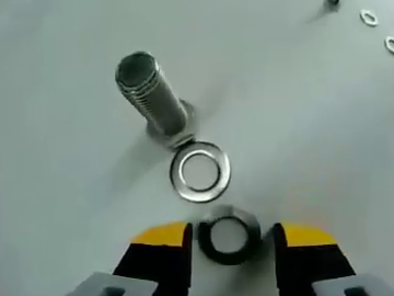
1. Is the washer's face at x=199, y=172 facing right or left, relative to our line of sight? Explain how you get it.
Normal (right, down, forward): [-0.15, -0.24, -0.96]
Result: Left.
